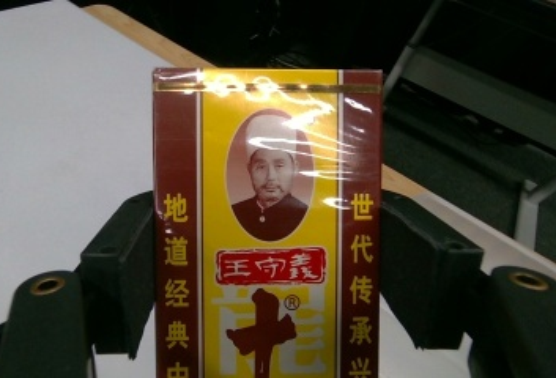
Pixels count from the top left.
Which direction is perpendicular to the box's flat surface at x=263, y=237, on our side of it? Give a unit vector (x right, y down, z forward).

(0.14, 0.03, -0.99)

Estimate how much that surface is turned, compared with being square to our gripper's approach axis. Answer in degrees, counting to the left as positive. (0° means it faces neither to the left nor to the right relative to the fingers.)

-1

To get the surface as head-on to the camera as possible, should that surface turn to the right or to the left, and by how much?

Turn it left by 6 degrees

